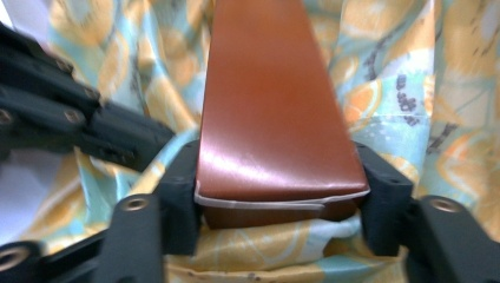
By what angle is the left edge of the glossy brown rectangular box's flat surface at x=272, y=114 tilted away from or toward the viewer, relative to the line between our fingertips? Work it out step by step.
Normal (right, down, forward): [0.01, -0.59, -0.81]
Line between the fingertips: [1.00, 0.01, 0.01]
Result: 0 degrees.
